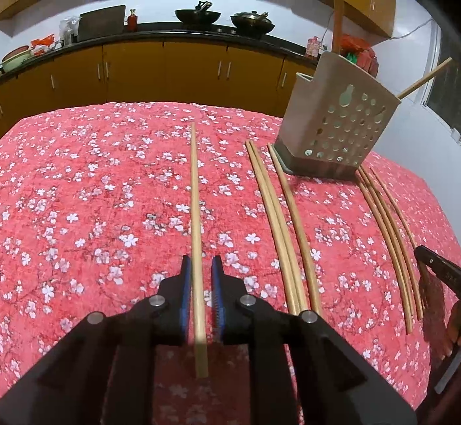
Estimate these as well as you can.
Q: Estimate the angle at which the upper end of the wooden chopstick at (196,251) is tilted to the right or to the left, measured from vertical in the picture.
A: left by 2°
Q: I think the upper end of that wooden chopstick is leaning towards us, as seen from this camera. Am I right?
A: no
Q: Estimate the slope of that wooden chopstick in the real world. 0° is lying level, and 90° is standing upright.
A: 2°
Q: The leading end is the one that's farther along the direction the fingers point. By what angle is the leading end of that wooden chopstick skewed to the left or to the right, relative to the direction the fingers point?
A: left by 3°
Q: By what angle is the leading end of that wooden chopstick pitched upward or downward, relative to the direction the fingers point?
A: up by 34°
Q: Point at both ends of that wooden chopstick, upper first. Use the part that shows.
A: (193,122) and (201,378)
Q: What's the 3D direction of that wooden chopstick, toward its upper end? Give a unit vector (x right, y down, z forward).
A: x=-0.14, y=-0.76, z=0.64
